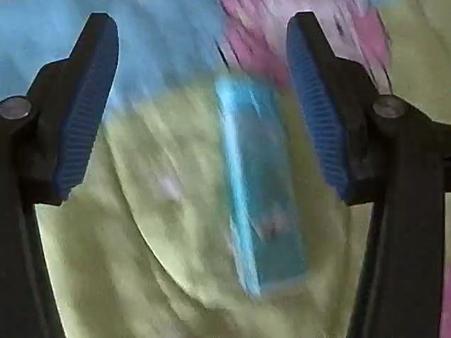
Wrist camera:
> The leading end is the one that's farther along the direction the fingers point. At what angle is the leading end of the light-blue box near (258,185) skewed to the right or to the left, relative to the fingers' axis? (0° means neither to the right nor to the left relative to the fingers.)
left by 6°
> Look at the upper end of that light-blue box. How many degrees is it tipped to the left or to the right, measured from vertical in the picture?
left by 8°
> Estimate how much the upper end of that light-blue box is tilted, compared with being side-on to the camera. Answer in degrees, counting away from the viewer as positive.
5
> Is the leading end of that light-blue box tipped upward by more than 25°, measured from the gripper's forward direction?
yep
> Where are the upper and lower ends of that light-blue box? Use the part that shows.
(243,73) and (273,294)
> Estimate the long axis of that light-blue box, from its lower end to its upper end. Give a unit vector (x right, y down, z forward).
[-0.11, -0.99, 0.12]
